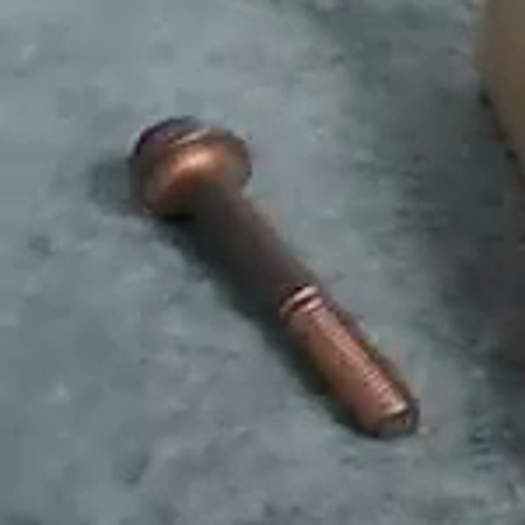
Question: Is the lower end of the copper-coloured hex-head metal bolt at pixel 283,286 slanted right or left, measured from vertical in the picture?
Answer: right

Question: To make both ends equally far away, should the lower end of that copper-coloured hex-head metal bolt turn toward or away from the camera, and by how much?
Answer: turn it away from the camera by 39°

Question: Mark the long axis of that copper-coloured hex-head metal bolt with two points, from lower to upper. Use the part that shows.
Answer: 406,435 and 151,126

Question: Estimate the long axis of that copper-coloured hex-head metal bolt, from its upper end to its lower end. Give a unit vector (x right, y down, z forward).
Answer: [0.45, 0.63, -0.63]

